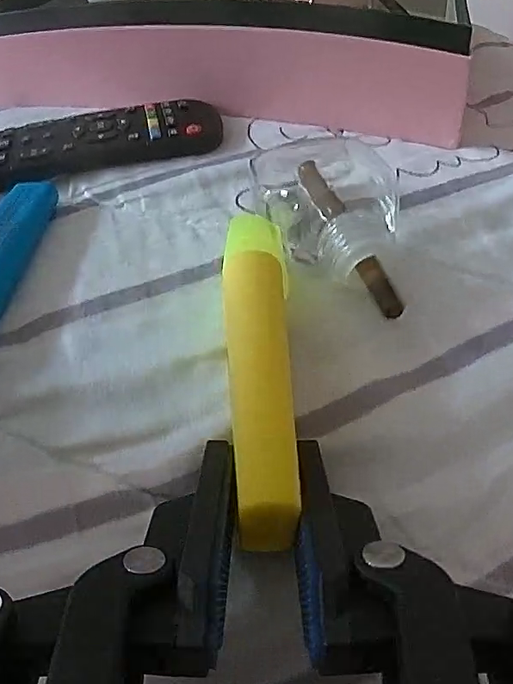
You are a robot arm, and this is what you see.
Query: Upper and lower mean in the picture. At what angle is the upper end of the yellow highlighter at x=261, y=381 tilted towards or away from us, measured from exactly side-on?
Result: 36 deg away from us
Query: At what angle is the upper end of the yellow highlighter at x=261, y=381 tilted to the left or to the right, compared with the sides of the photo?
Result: 3 deg to the left
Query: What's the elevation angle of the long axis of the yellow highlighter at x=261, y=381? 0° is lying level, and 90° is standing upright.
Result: 3 deg
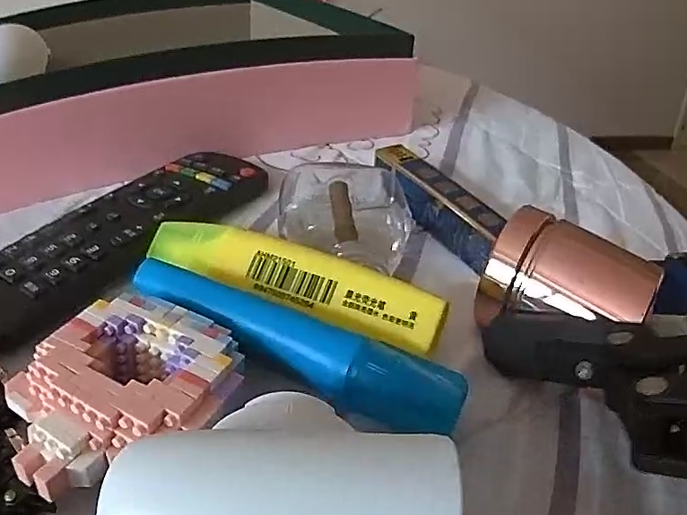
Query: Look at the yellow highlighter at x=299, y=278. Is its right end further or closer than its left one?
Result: closer
